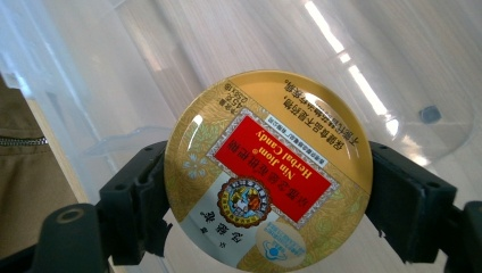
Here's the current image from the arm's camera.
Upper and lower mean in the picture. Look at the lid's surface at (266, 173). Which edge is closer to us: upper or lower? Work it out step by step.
Normal (right, down, forward): [-0.04, 0.10, -0.99]
Result: Upper
